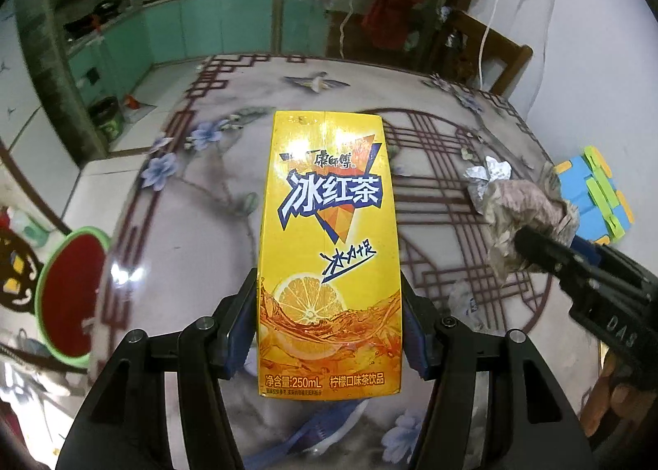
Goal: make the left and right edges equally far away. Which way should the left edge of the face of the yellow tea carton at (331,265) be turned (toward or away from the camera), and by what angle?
turn it 5 degrees away from the camera

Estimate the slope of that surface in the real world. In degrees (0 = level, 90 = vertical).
13 degrees

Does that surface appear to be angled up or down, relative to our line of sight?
up

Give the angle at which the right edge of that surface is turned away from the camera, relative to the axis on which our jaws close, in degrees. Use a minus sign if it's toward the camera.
3

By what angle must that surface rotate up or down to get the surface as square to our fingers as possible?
turn it 37 degrees down

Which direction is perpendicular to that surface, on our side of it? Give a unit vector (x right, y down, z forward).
[0.08, -0.26, -0.96]

